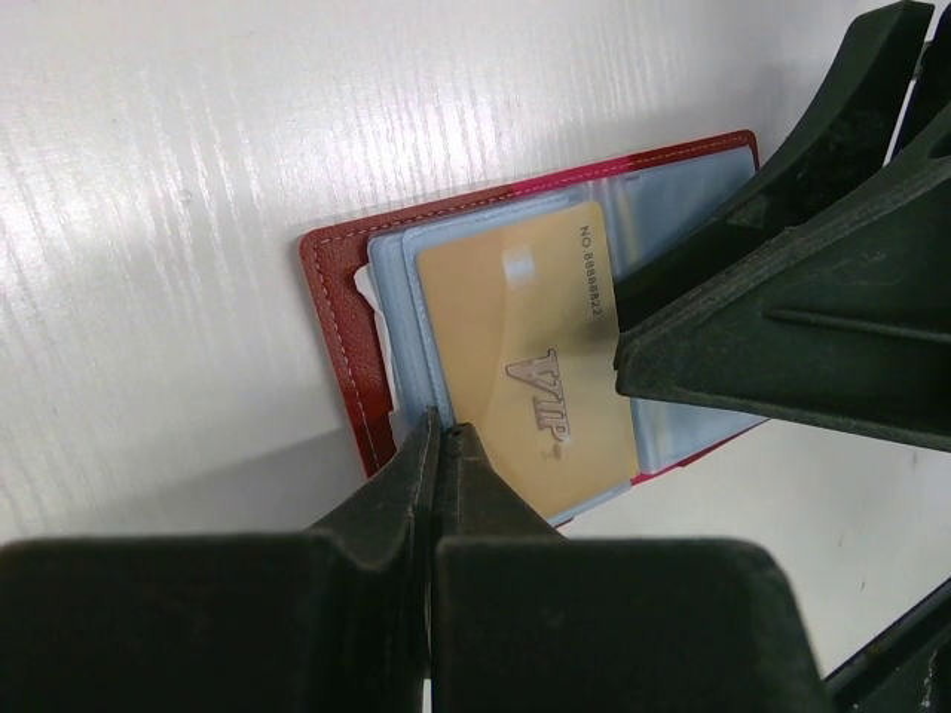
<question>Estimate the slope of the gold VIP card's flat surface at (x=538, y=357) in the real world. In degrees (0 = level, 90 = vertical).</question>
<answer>4 deg</answer>
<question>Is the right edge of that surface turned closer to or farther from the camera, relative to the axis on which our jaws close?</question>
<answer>farther</answer>
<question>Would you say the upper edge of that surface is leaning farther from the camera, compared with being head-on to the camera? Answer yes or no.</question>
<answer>no</answer>
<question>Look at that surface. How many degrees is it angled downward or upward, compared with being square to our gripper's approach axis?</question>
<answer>up by 39 deg</answer>
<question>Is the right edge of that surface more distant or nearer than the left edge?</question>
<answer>more distant</answer>
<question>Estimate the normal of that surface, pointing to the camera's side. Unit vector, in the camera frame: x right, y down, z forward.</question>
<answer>[0.40, 0.16, -0.90]</answer>
